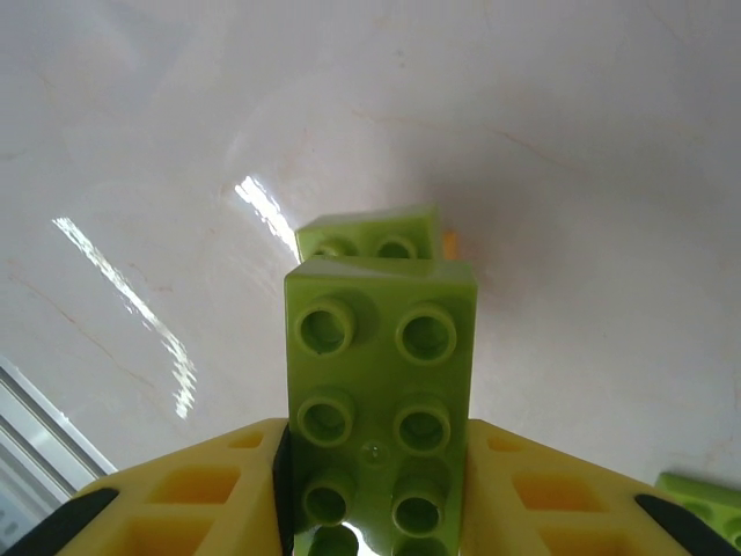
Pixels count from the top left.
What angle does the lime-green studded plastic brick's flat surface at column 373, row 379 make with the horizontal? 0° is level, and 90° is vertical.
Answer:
10 deg
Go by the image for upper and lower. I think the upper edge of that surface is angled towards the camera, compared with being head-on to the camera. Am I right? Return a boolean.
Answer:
true
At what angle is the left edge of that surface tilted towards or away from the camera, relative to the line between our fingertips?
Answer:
6 deg away
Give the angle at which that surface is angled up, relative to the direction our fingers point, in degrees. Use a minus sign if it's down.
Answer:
14
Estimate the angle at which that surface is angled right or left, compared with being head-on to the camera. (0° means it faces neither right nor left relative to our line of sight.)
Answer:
7 deg left
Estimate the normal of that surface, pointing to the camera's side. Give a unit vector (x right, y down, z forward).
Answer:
x=-0.11, y=0.22, z=-0.97
